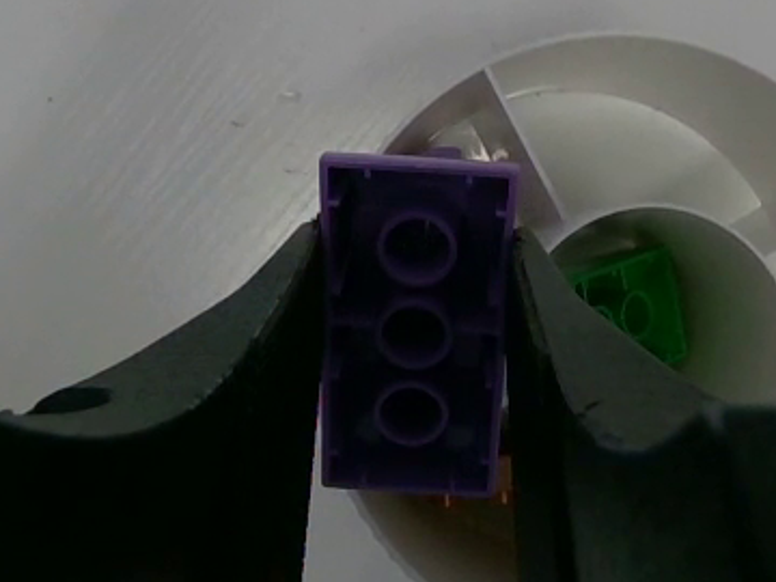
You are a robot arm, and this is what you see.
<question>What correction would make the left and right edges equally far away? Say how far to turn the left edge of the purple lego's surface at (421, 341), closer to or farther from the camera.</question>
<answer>Turn it closer to the camera by 2 deg.</answer>
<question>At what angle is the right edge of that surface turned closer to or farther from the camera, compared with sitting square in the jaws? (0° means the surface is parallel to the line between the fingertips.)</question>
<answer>0 deg.</answer>
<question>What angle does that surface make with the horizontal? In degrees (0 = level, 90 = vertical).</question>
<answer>12 deg.</answer>
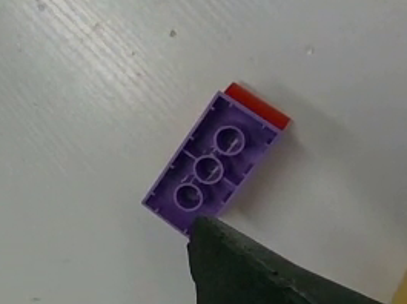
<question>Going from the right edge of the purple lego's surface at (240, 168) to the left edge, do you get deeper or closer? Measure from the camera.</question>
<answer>Deeper.</answer>
